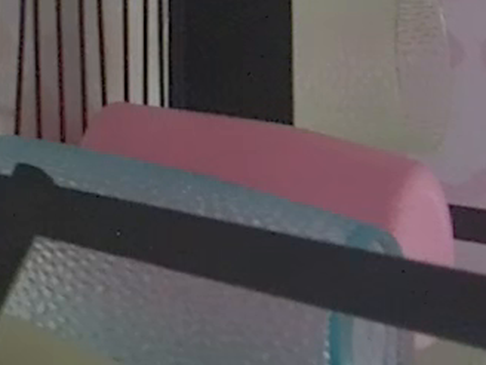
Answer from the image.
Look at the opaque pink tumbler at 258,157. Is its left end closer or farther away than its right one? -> Farther away.
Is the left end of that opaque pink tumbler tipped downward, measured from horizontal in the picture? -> No.
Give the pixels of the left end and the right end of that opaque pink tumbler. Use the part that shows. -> 86,116 and 466,207
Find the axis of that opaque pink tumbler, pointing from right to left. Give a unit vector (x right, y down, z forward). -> [-0.90, -0.19, 0.39]
